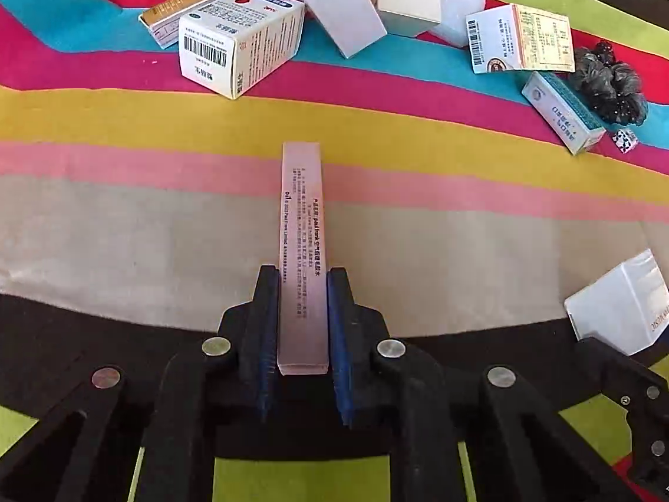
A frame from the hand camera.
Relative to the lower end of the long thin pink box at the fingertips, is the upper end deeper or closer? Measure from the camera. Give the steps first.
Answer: Ends: upper (x=302, y=141); lower (x=304, y=375)
Axis, lower to upper (right, down, forward): x=-0.05, y=-0.88, z=0.47
Result: deeper
